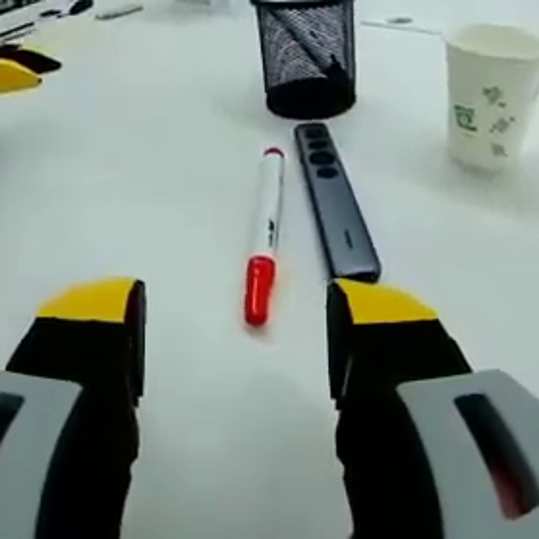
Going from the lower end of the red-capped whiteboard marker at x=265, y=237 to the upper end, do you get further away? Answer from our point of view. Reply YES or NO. YES
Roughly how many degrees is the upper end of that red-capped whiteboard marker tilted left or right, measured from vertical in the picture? 7 degrees right
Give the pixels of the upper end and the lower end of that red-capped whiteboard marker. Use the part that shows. x=275, y=147 and x=253, y=325
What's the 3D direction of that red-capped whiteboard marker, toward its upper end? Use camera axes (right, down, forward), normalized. x=0.07, y=-0.76, z=0.65
